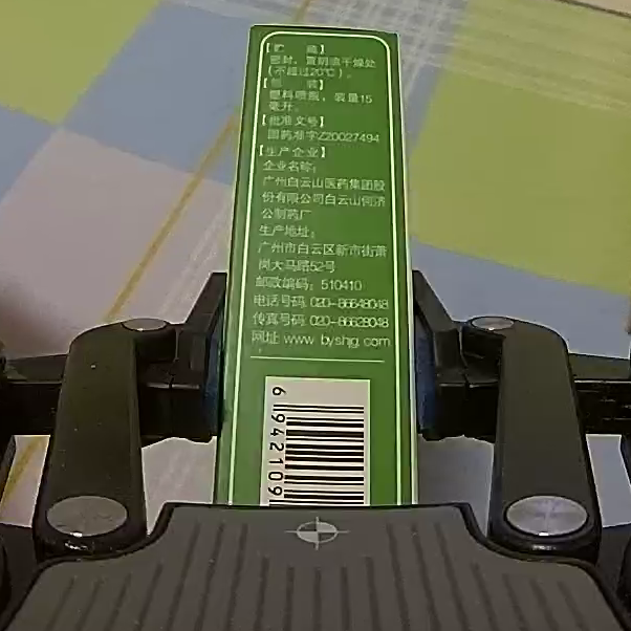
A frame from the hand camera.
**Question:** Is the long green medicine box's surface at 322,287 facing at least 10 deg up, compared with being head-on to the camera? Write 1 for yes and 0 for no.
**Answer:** 1

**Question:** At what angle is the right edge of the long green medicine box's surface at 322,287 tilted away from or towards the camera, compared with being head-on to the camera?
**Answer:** 2 deg away

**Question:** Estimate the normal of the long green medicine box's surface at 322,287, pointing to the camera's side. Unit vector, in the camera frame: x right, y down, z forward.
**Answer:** (0.02, -0.34, -0.94)

